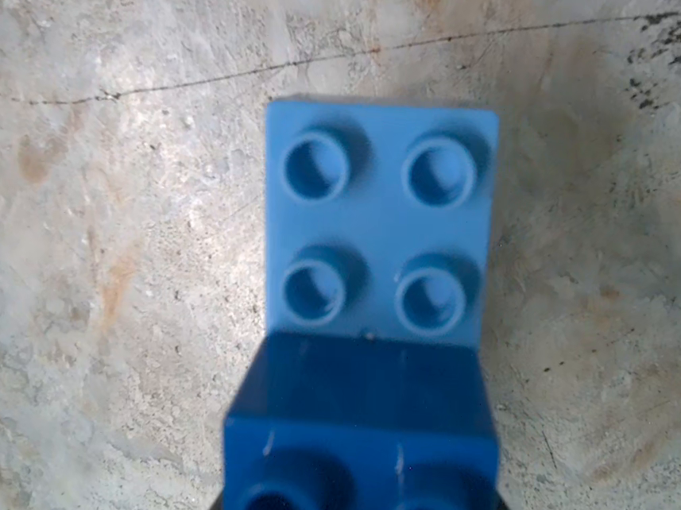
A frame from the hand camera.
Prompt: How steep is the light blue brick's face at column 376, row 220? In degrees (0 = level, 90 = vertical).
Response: 7°

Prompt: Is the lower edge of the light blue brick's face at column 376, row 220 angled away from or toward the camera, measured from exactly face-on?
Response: away

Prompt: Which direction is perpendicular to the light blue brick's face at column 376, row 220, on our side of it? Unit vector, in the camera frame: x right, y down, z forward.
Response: [-0.06, 0.20, -0.98]

